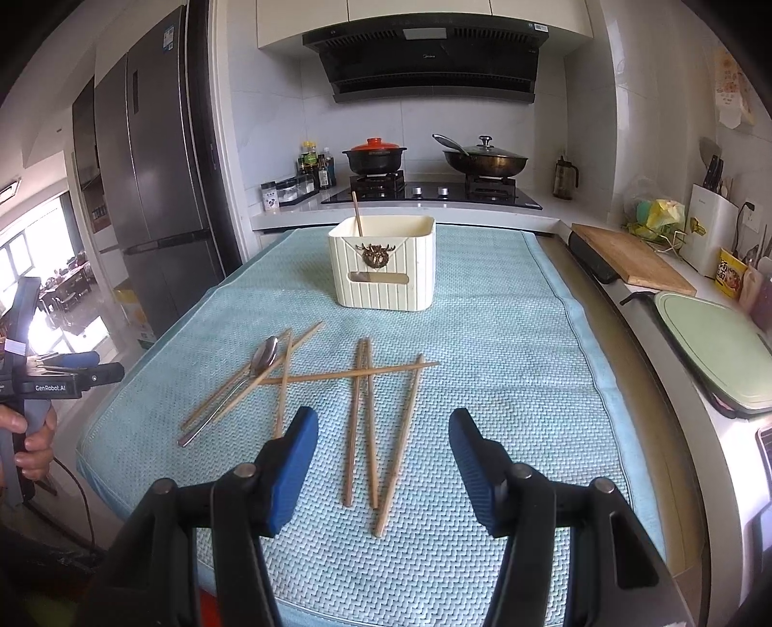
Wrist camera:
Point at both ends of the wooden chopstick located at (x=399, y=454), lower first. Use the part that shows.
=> (x=378, y=537) and (x=418, y=369)
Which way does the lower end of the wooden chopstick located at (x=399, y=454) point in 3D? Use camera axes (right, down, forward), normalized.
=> x=-0.22, y=0.55, z=-0.81
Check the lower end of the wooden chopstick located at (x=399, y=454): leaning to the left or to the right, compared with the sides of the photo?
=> to the left
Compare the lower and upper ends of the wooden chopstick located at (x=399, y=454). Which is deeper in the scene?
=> the upper end
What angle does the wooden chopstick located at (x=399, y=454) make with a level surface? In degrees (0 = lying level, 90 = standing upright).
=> 0 deg
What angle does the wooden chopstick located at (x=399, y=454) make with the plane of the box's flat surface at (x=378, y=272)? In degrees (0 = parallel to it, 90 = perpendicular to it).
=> 89 deg
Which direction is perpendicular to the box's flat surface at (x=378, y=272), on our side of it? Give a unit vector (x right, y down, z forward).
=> x=-0.22, y=0.55, z=-0.80
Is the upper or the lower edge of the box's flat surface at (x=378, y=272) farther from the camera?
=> the lower edge
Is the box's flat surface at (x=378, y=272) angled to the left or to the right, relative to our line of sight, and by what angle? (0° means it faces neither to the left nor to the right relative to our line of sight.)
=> 15 deg to the left
